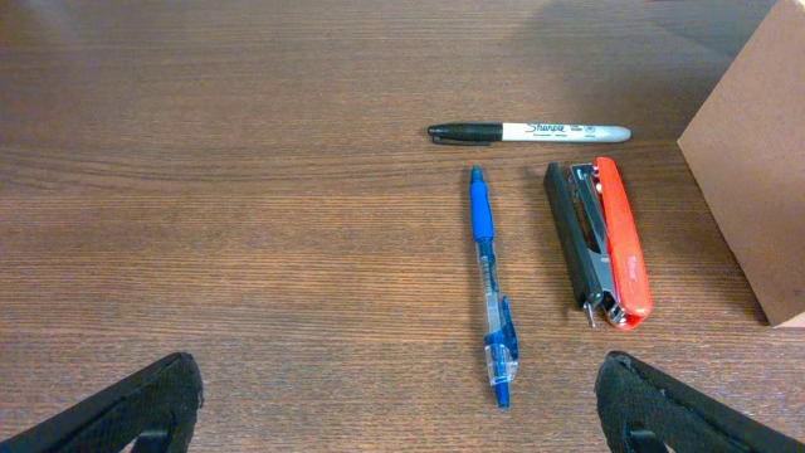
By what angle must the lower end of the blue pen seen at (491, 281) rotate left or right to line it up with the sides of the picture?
turn it left by 8°
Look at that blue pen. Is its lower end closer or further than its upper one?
closer
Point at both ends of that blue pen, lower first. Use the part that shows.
(508, 406) and (474, 166)
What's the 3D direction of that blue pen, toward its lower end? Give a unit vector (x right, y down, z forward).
(0.02, 0.84, -0.54)
